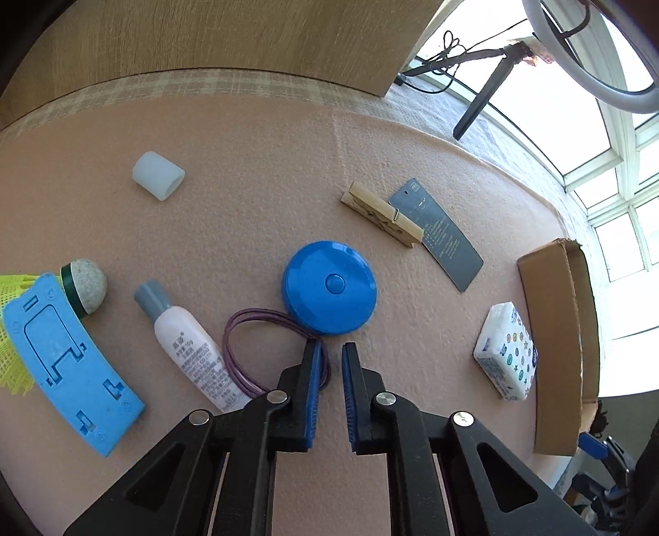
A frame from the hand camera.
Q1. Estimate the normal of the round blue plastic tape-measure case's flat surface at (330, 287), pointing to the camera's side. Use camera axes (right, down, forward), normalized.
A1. x=0.33, y=-0.25, z=-0.91

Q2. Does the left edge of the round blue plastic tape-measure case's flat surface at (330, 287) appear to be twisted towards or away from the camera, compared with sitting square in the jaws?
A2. Towards the camera

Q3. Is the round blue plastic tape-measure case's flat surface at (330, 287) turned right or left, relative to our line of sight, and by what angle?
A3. 20 deg right

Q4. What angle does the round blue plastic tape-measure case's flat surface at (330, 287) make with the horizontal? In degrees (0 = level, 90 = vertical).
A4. 4 deg

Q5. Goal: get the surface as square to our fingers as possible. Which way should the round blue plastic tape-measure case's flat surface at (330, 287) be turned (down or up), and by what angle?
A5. Turn it 28 deg down

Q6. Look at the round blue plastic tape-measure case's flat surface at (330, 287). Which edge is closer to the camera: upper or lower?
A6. The lower edge

